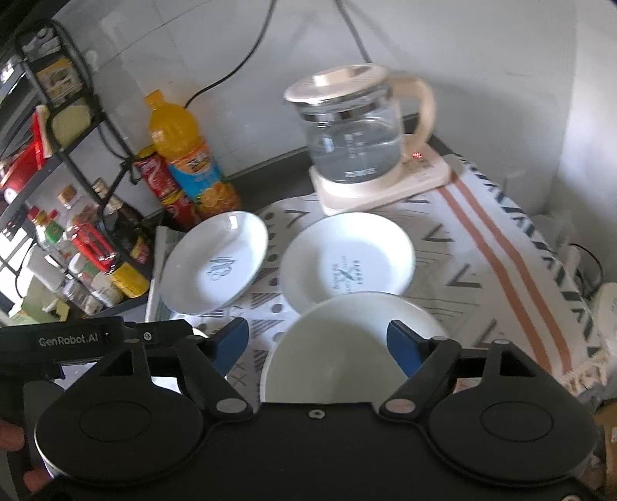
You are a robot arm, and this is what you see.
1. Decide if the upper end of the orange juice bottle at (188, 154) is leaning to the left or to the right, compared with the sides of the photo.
Left
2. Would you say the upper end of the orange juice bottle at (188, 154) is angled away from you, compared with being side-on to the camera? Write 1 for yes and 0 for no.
0
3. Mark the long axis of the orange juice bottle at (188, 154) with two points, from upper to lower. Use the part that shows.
(152, 92) and (226, 216)
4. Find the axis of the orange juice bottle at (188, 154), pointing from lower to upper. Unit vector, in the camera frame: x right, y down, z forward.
(-0.34, -0.68, -0.65)
